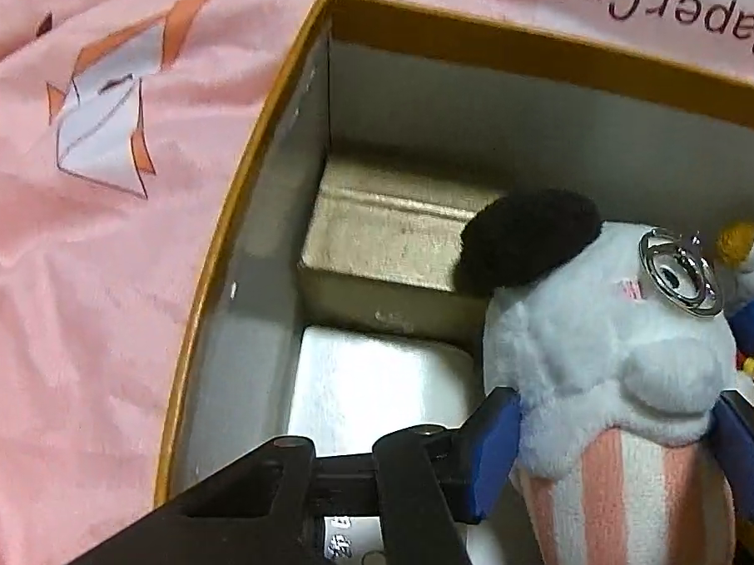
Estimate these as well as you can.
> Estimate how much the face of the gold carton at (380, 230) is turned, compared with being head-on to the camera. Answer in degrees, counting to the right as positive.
2
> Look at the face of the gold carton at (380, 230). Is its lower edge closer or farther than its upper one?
closer
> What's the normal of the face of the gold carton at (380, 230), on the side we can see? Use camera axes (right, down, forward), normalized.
(0.02, -0.39, -0.92)
